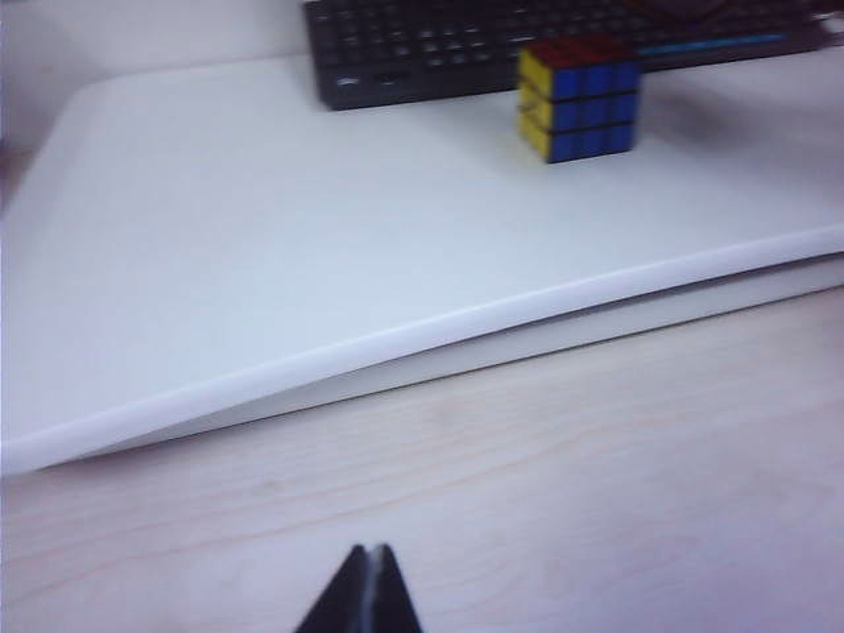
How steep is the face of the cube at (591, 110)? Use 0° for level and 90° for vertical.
86°
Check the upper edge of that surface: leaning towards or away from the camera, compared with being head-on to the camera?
towards
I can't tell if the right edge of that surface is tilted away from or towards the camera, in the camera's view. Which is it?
away
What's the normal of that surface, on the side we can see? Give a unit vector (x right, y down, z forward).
(0.19, 0.57, -0.80)
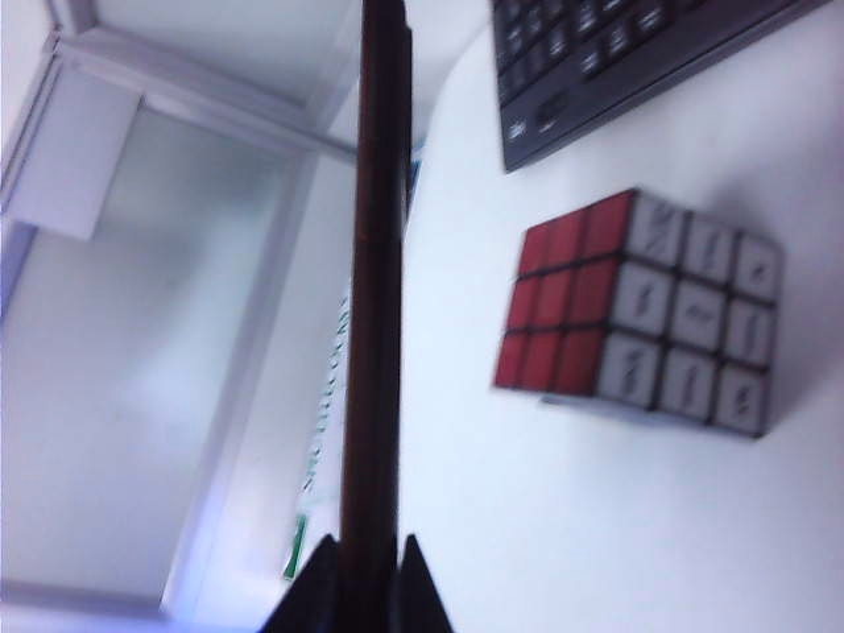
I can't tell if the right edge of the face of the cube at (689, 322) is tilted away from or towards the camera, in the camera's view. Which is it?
away
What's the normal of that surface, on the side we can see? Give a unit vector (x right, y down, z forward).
(0.36, -0.06, -0.93)
